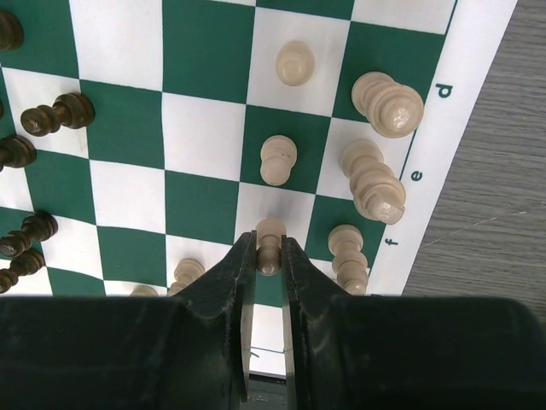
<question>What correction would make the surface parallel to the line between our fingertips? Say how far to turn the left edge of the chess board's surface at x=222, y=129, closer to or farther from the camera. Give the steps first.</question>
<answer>Normal (right, down, forward): [-0.09, 0.44, -0.89]
Line between the fingertips: [1.00, 0.01, 0.00]
Result: Turn it 5 degrees closer to the camera.</answer>
